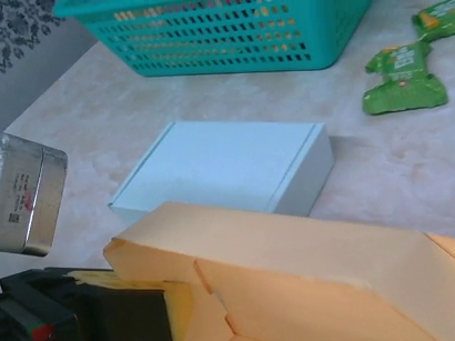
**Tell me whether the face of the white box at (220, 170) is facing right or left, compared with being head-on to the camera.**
Left

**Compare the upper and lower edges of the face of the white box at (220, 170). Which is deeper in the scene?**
Upper

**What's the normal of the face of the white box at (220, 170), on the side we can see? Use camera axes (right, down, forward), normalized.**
x=-0.42, y=-0.70, z=-0.58

